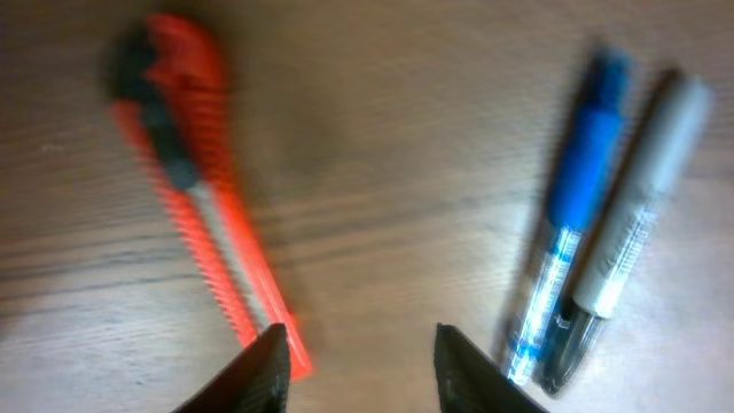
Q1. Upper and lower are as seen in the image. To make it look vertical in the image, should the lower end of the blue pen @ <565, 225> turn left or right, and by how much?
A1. Turn it right by 19 degrees.

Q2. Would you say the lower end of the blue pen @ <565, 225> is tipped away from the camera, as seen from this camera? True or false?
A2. True.

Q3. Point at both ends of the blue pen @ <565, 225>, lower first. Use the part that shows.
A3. <511, 381> and <622, 54>

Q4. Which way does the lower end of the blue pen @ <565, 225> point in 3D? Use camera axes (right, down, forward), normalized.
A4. x=-0.05, y=0.89, z=0.46

